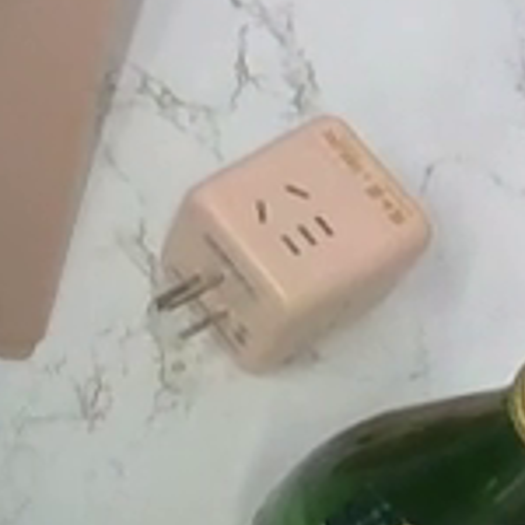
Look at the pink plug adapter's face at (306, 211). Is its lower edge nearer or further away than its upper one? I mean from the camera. nearer
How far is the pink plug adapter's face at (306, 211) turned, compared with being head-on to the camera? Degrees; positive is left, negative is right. -15
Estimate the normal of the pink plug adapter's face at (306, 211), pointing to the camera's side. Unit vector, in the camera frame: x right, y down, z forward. (0.21, -0.43, -0.88)
